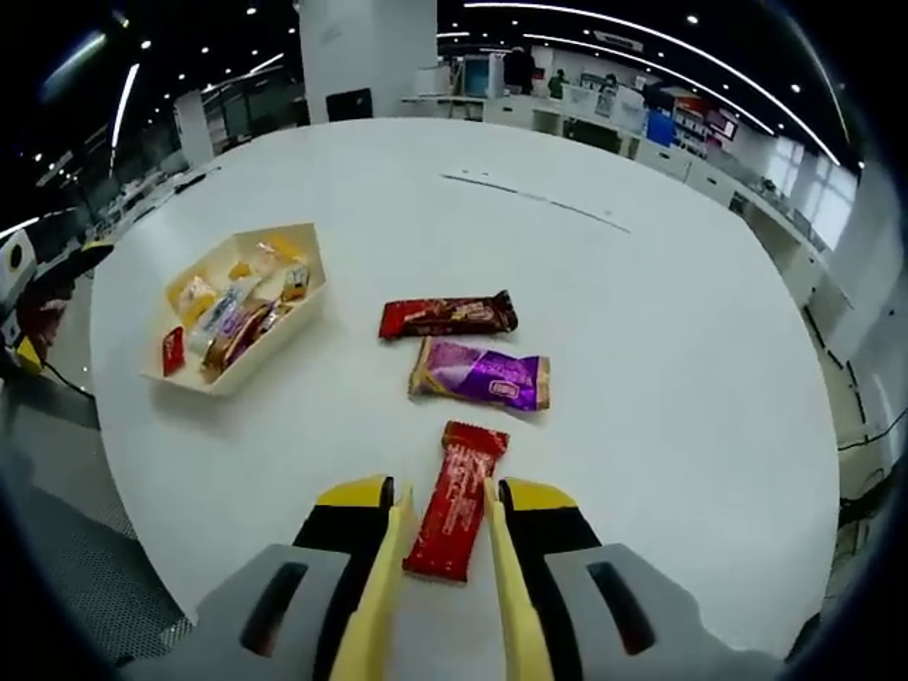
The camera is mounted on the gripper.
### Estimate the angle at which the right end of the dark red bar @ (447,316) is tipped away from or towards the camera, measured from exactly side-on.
0°

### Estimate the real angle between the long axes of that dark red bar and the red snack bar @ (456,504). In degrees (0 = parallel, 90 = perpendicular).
74°

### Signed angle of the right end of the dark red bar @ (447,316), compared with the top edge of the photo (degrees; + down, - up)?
-2

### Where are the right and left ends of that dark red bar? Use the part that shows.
(517,315) and (378,319)

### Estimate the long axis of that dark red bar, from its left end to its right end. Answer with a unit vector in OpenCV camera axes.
[1.00, -0.03, 0.03]

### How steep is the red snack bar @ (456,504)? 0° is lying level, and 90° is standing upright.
2°

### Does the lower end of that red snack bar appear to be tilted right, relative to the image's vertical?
No

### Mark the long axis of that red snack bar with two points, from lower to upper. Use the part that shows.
(434,580) and (475,427)

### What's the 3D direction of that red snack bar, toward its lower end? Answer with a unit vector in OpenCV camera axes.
[-0.24, 0.77, -0.60]

